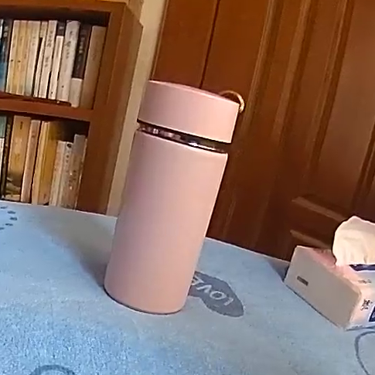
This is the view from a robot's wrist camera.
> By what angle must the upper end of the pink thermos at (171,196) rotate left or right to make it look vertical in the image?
Turn it 14° left.
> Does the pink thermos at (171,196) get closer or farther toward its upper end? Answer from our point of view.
Closer.
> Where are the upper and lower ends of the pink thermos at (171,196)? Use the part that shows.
(198,81) and (140,312)
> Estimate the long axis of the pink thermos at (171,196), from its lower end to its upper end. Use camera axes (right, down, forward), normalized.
(0.26, -0.95, -0.19)
